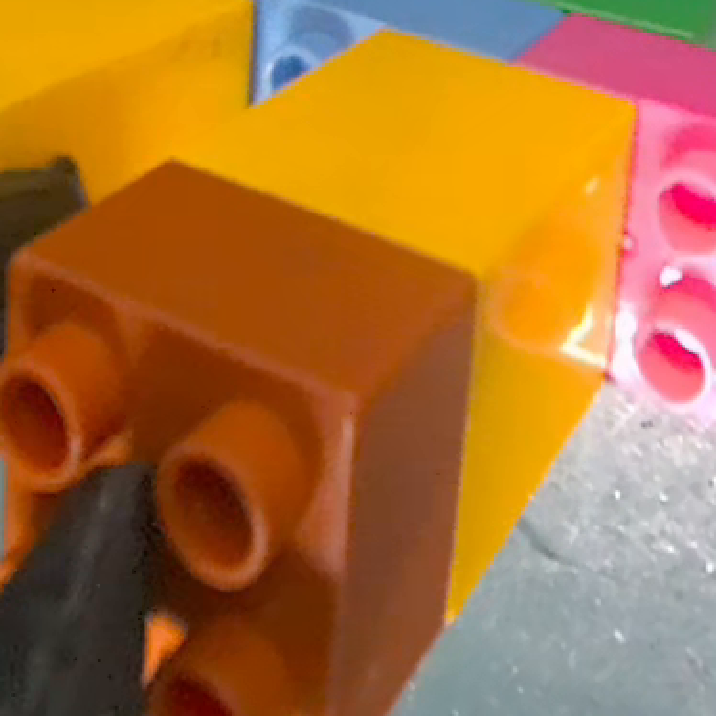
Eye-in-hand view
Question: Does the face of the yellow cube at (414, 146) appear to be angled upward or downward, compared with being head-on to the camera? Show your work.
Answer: Normal (right, down, forward): x=0.08, y=-0.80, z=-0.60
Result: upward

